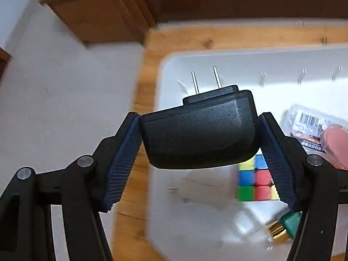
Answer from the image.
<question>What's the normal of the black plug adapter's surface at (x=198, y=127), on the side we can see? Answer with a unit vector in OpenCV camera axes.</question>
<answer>x=-0.25, y=0.04, z=-0.97</answer>
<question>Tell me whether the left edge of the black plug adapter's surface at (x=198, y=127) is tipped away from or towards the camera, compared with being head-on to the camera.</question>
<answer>away from the camera</answer>
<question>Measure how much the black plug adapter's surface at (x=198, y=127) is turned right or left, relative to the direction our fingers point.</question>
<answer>11 deg left</answer>
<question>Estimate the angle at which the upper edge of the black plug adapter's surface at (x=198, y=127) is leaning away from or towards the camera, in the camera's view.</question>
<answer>2 deg towards the camera</answer>
